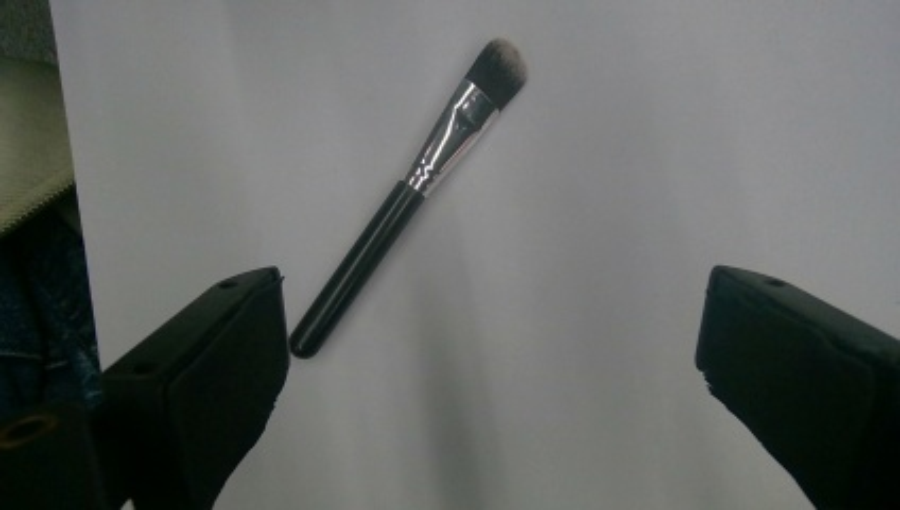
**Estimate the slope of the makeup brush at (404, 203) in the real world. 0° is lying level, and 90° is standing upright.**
1°

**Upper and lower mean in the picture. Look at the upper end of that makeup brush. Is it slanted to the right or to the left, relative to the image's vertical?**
To the right

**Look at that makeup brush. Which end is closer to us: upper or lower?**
The lower end

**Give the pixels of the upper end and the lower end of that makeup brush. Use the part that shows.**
(516, 48) and (294, 354)

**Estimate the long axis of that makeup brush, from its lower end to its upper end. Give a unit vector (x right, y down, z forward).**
[0.57, -0.81, 0.09]

